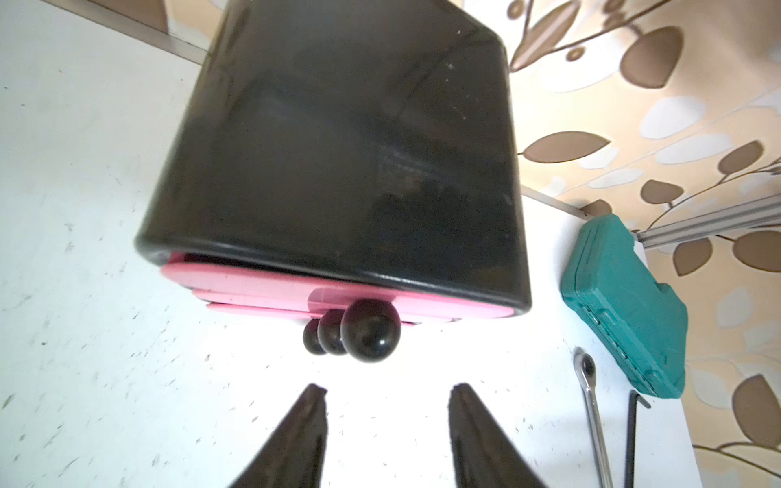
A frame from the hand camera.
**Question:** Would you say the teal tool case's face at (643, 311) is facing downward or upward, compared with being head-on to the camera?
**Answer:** upward

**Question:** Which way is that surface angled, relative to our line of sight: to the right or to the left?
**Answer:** to the right

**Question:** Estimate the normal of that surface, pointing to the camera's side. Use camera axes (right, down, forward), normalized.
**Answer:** [0.42, -0.28, -0.87]

